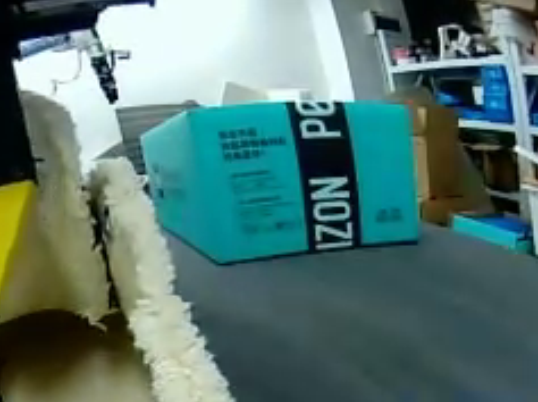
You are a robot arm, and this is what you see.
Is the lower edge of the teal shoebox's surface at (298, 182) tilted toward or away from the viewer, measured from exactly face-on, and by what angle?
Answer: Away from the viewer by 3°
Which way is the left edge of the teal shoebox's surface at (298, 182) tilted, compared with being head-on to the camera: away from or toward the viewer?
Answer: Toward the viewer
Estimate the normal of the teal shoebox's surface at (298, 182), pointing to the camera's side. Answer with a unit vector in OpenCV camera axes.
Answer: [0.36, 0.08, -0.93]
